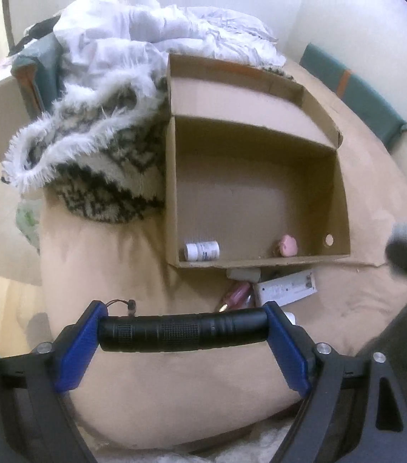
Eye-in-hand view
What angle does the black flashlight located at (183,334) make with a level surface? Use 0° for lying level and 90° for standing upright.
9 degrees
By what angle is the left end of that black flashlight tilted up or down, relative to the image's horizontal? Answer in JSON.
{"direction": "down", "degrees": 4}
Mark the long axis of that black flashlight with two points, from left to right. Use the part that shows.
(96,335) and (269,322)
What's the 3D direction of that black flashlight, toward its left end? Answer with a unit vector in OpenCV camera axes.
(-0.99, 0.08, -0.09)
